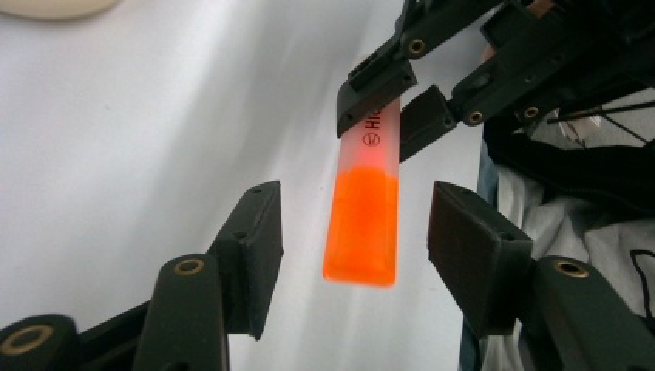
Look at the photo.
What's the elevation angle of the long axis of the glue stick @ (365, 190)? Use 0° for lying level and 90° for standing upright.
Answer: 11 degrees
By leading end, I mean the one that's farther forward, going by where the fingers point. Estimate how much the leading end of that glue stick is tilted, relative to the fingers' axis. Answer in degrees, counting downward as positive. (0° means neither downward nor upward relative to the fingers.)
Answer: -45
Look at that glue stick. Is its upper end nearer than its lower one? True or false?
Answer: false
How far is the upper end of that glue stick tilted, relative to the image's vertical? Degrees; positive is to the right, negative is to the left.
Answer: 6
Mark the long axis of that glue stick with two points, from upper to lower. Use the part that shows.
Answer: (375, 97) and (354, 283)
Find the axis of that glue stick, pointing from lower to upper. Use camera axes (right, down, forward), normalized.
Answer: (0.15, -0.87, 0.46)
